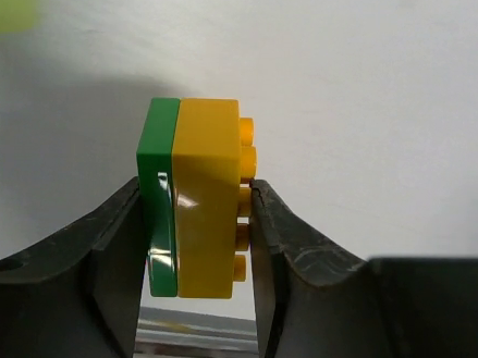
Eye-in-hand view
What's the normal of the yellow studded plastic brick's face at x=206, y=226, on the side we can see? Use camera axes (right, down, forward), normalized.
x=0.06, y=0.60, z=-0.80

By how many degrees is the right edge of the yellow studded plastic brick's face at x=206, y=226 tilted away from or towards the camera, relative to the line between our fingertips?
2 degrees away from the camera.

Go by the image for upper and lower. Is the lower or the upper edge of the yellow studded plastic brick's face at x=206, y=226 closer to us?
The upper edge.

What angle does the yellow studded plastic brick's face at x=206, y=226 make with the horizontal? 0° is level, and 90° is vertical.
15 degrees.

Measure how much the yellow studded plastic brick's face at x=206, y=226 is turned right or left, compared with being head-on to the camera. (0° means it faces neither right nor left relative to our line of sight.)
0 degrees.

